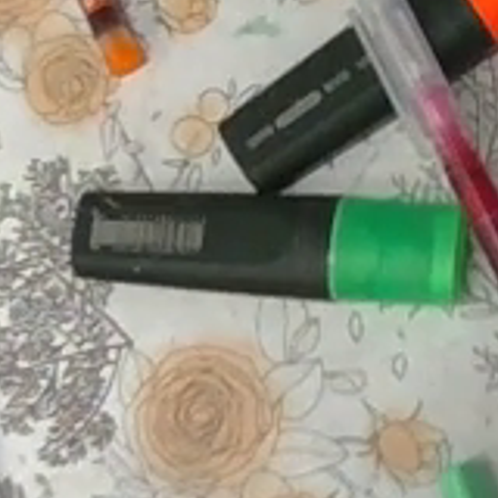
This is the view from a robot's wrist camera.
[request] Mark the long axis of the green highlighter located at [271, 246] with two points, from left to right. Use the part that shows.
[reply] [72, 235] and [468, 257]
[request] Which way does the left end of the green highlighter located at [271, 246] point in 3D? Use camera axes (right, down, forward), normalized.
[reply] [-0.94, -0.05, 0.34]
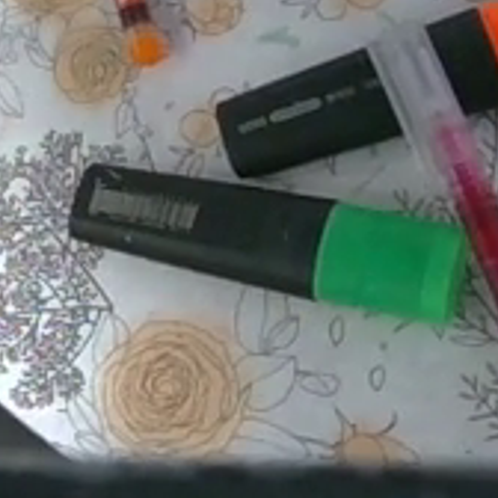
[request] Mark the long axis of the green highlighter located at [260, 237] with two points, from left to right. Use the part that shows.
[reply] [73, 198] and [467, 280]
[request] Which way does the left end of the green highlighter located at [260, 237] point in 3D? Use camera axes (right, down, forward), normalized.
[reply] [-0.92, -0.19, 0.35]
